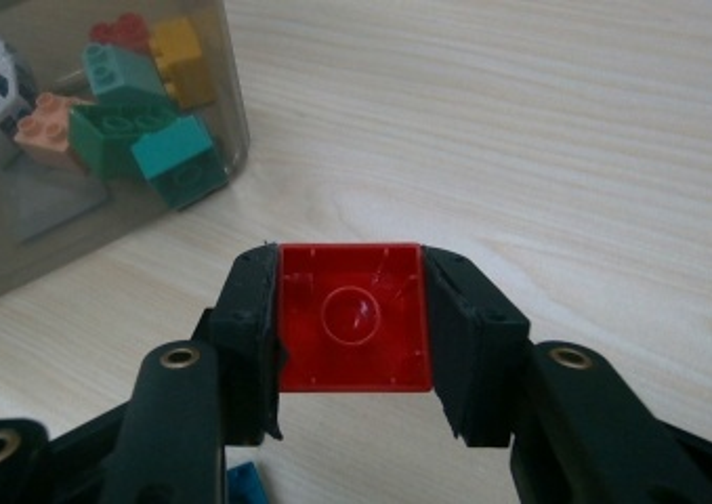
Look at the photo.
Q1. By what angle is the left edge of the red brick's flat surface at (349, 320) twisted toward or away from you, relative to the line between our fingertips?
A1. Away by 4 degrees

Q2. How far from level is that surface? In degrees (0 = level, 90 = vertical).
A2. 3 degrees

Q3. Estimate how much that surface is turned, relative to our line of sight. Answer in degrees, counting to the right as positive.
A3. 1

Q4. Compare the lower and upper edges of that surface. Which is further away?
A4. Upper

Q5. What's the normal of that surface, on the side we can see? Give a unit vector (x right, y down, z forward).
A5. (0.03, -0.41, -0.91)

